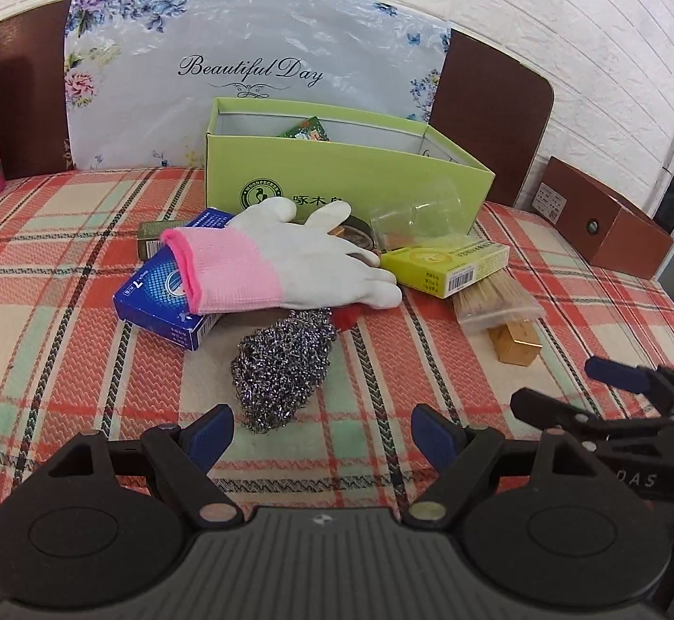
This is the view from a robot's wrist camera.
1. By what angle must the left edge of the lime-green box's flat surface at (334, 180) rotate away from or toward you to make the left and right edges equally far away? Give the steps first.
Normal (right, down, forward): [0.23, 0.73, -0.65]
Result: turn it away from me by 15 degrees
